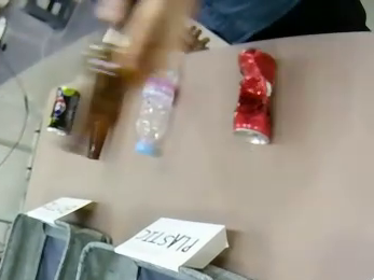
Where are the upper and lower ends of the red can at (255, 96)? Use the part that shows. (259, 50) and (249, 142)
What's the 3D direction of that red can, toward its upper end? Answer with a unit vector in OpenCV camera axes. x=0.20, y=-0.94, z=0.28
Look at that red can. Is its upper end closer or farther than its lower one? farther
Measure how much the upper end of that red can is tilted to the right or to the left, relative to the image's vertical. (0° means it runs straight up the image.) 6 deg to the right
